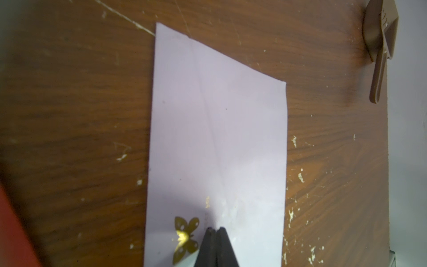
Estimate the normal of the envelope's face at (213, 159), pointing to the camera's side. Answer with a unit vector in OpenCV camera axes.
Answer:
(0.52, -0.05, -0.85)
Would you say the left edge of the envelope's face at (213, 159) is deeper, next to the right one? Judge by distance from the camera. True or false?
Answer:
False
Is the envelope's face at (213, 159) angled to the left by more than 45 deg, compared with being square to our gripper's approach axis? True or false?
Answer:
False
